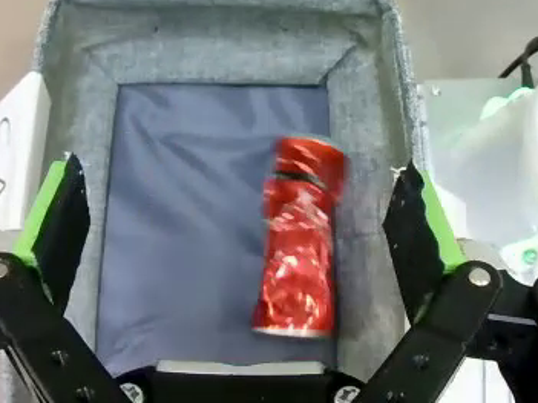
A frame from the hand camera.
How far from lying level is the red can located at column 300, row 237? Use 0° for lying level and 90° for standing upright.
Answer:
5°
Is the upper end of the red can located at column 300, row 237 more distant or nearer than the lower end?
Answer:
More distant
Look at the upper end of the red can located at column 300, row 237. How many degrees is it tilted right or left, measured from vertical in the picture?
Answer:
Right by 5°
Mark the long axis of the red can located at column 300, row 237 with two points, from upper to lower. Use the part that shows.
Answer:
column 307, row 137 and column 290, row 336
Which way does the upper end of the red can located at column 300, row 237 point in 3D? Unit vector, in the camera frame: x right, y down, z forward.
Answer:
(0.09, -0.95, 0.30)
